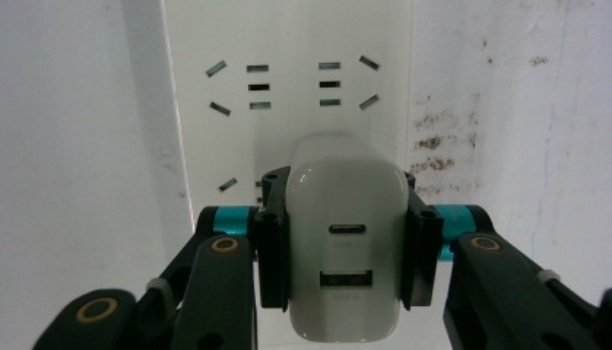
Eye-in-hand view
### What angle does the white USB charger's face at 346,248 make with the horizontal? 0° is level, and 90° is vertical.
3°

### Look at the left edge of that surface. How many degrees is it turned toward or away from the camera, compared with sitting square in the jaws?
0°

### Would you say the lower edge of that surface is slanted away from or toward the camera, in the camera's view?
Away

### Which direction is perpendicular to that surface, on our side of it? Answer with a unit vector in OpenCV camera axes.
x=0.02, y=0.25, z=-0.97

